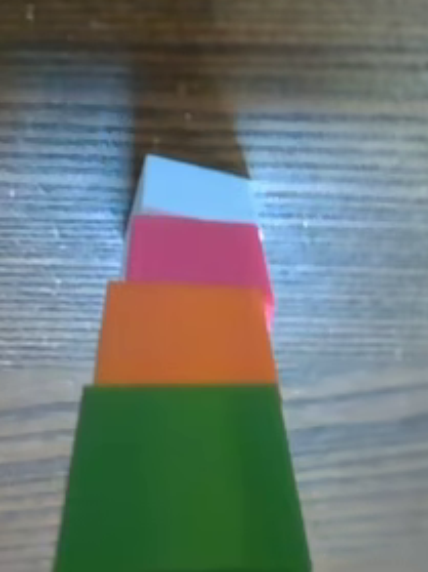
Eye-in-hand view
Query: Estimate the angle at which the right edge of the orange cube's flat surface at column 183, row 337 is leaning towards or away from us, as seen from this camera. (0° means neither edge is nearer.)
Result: Towards us by 2°
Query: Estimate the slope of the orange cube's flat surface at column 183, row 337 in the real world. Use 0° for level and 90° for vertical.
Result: 87°
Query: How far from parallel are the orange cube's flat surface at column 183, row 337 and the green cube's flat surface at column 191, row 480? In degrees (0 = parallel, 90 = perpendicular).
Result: 2°
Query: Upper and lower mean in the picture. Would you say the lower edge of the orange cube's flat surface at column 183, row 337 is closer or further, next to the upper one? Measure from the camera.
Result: Closer
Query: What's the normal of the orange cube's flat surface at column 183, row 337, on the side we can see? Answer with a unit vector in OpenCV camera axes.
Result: x=0.00, y=-0.80, z=-0.59
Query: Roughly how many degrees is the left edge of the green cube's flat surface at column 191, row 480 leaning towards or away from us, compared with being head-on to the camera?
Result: Away from us by 1°
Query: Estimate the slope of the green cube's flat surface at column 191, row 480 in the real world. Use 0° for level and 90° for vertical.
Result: 85°
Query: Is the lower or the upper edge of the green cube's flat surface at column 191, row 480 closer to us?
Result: The lower edge
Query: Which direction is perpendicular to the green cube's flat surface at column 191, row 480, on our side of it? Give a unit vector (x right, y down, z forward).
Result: x=0.01, y=-0.78, z=-0.62
